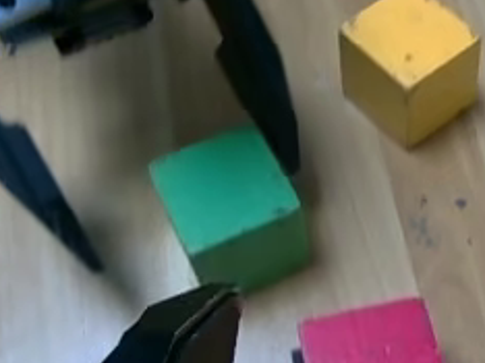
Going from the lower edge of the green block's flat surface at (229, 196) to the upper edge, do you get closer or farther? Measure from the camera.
Farther.
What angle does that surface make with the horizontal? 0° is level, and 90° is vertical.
1°.
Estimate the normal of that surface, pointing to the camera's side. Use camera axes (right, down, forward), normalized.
[-0.12, -0.58, -0.80]
